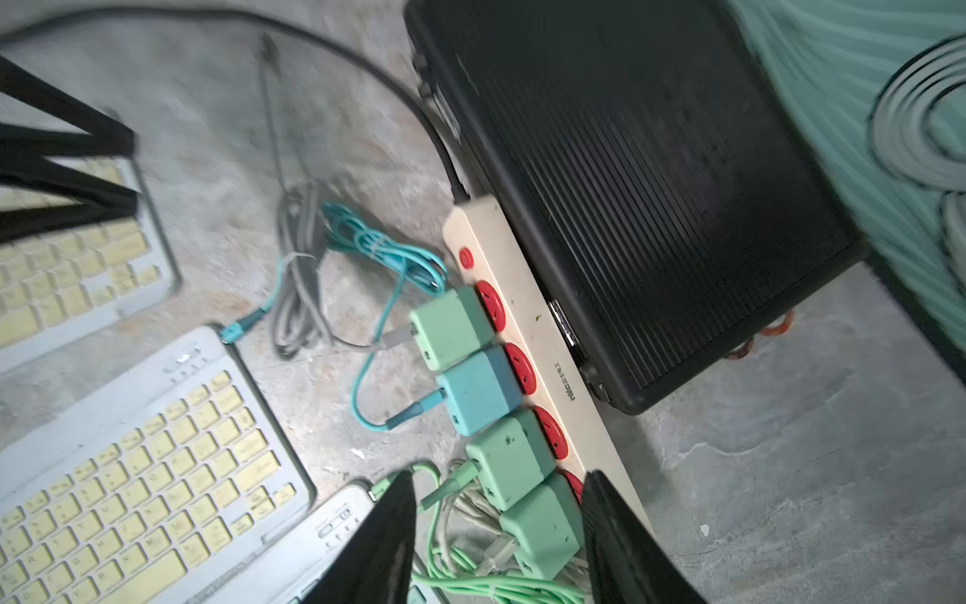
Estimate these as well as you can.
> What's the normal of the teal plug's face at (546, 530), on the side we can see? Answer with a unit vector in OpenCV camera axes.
x=0.38, y=-0.25, z=-0.89
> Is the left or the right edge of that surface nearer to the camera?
The left edge.
